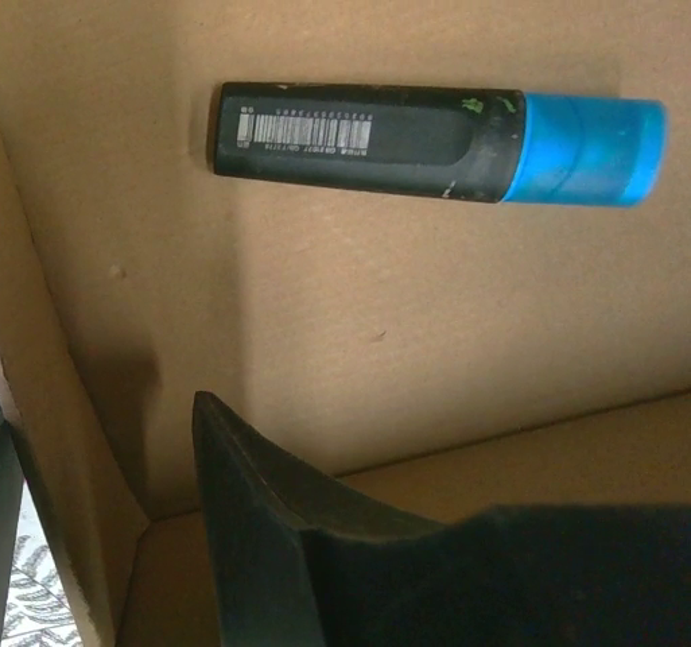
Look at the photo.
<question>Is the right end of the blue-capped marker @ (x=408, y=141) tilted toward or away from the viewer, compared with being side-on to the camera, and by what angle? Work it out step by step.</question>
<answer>Ends: right (x=663, y=161); left (x=213, y=125)
Axis, left to right (right, down, forward): (0.97, 0.13, 0.21)
Result: away from the viewer by 16°</answer>
